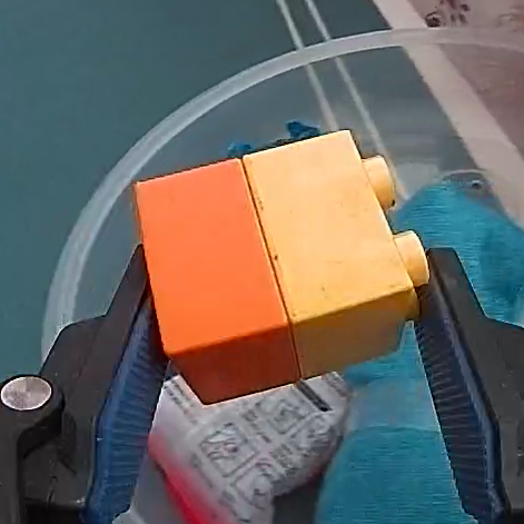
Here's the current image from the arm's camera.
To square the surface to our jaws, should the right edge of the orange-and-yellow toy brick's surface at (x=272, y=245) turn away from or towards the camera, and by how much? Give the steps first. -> Normal (right, down, forward): (-0.09, -0.44, -0.89)
Line between the fingertips: (1.00, 0.01, -0.04)
Result: Turn it away from the camera by 3°.
